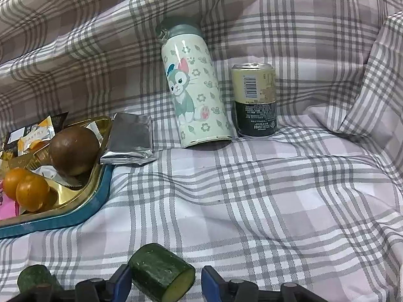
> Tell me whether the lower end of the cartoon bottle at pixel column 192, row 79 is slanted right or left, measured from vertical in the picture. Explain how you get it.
Ends: lower column 207, row 144; upper column 174, row 15
Result: right
